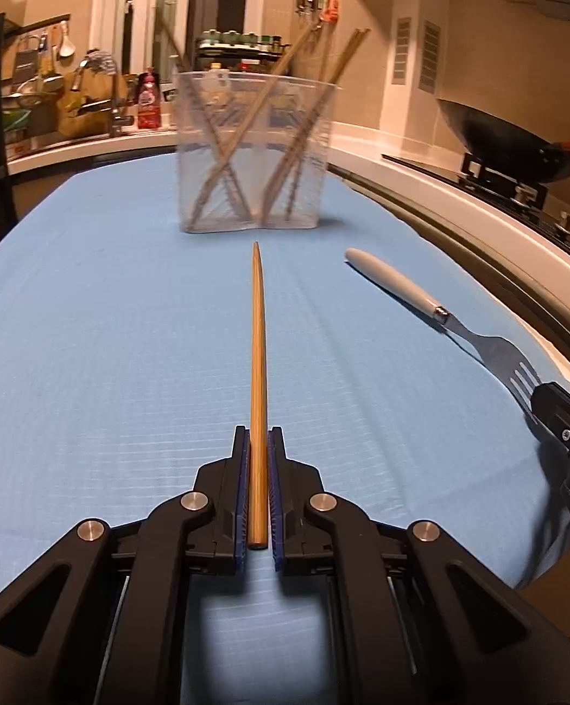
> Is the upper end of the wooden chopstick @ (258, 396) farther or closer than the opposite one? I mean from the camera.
Farther
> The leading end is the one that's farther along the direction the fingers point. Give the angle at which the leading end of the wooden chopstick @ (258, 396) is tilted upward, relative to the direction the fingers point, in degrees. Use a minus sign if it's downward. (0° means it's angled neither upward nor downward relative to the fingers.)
24
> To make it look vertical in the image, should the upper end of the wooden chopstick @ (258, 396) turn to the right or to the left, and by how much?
0 deg
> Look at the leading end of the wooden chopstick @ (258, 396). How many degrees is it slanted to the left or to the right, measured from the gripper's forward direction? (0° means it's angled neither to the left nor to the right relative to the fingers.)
0 deg
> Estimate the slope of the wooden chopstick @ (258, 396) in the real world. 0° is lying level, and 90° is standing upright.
2 deg
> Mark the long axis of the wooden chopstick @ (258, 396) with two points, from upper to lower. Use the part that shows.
(258, 242) and (259, 549)
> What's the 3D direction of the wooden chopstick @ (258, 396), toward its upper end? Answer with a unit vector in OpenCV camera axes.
x=-0.06, y=-0.64, z=0.77
